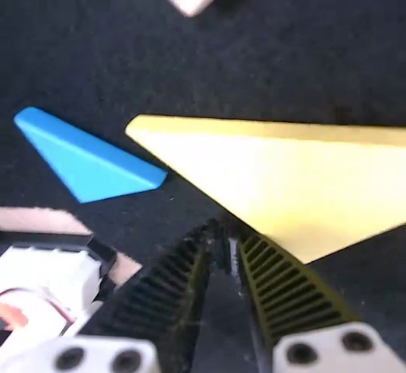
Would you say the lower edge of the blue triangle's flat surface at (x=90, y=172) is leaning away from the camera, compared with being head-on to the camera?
Yes.
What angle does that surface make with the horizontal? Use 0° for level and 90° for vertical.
3 degrees.
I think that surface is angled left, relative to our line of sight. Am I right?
Yes.
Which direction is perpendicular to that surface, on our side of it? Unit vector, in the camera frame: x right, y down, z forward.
(-0.38, 0.62, -0.69)
